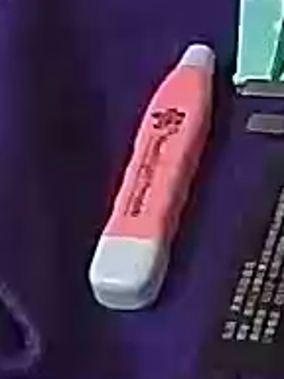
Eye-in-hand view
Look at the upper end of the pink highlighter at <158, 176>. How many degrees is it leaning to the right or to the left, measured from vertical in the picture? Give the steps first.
Ends: upper <203, 44>; lower <116, 309>
Result: 18° to the right

